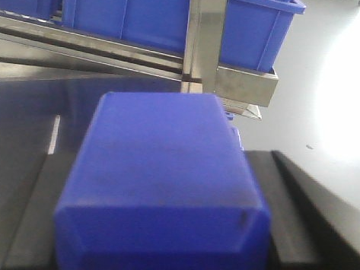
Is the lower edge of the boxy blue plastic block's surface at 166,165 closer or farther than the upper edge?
Closer.
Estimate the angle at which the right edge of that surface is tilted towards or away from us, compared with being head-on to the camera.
1° towards.
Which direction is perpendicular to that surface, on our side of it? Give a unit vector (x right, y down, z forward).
(0.01, -0.86, -0.51)
